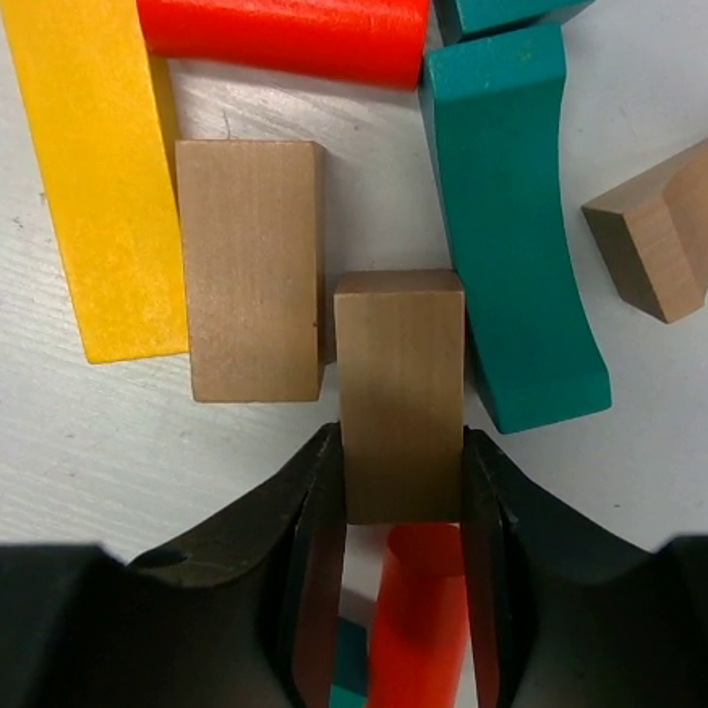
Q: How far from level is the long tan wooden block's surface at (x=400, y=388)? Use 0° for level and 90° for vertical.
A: 4°
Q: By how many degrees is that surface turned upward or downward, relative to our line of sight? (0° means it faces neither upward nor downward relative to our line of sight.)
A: down by 18°
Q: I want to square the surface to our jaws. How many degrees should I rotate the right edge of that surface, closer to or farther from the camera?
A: turn it closer to the camera by 1°
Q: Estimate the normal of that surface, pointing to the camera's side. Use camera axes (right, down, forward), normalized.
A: (-0.07, 0.26, -0.96)
